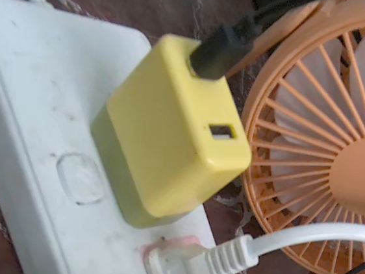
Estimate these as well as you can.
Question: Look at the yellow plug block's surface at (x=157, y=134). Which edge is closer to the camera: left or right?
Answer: The right edge

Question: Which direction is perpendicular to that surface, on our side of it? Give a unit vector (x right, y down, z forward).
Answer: x=-0.63, y=-0.06, z=-0.77

